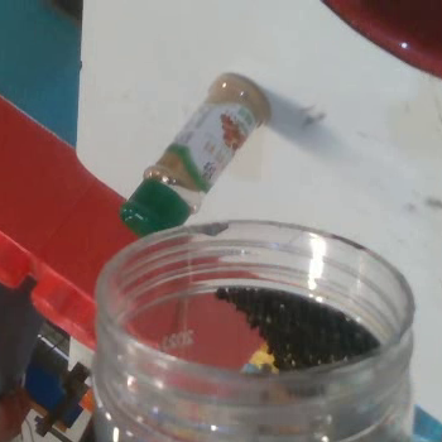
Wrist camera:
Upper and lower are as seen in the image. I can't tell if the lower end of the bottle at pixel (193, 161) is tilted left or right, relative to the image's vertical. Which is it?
left
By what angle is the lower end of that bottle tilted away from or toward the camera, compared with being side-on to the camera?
22 deg toward
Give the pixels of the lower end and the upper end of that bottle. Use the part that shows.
(139, 235) and (252, 82)
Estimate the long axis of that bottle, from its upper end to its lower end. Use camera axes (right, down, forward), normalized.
[-0.54, 0.77, -0.34]
